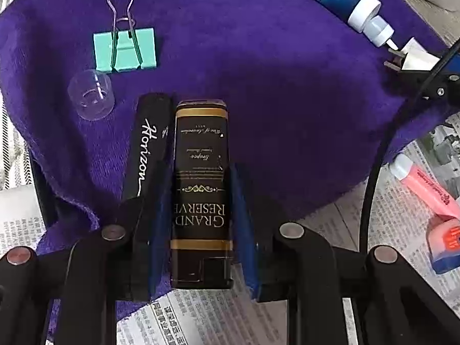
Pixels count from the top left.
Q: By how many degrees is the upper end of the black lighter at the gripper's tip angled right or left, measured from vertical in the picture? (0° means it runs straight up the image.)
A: 1° right
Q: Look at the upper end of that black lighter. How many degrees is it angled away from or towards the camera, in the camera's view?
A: 15° away
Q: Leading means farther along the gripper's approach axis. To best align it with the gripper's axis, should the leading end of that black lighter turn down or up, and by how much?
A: Turn it 43° down
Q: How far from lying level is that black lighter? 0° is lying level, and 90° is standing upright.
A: 1°
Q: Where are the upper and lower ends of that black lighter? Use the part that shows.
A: [203, 100] and [200, 289]
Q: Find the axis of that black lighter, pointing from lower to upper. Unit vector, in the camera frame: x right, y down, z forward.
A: (-0.02, -0.95, 0.30)
